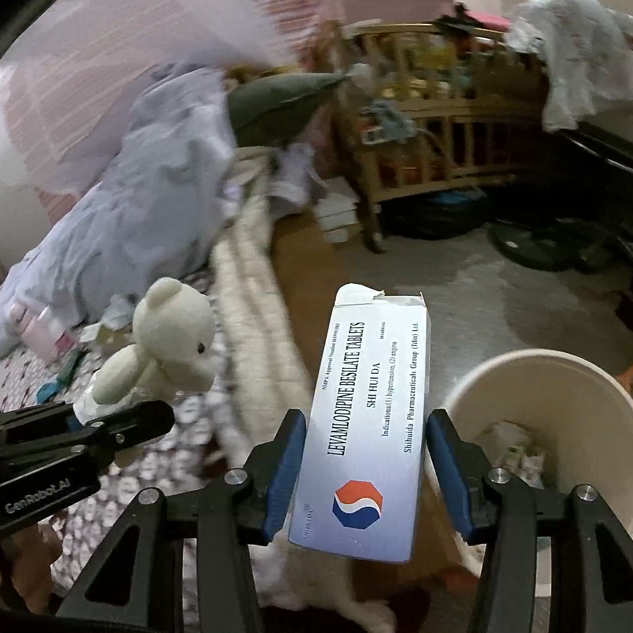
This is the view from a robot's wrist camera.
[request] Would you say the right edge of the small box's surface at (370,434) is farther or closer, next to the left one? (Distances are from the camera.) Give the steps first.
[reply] Normal (right, down, forward): [-0.31, -0.58, -0.75]
Result: Closer.
